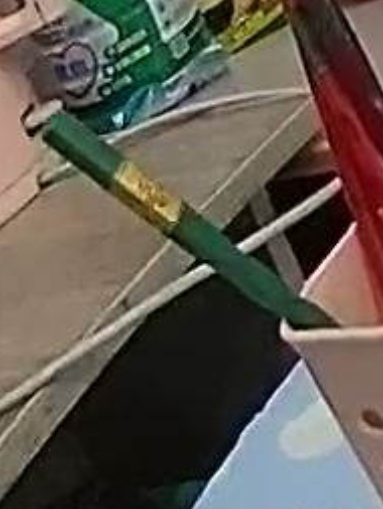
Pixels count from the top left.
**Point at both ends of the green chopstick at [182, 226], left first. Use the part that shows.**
[42, 114] and [327, 334]

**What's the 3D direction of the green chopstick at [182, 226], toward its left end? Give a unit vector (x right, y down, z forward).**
x=-0.78, y=-0.55, z=-0.28

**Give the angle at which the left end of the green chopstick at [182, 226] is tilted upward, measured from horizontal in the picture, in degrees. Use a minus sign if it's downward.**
38

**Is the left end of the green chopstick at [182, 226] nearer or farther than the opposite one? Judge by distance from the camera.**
nearer

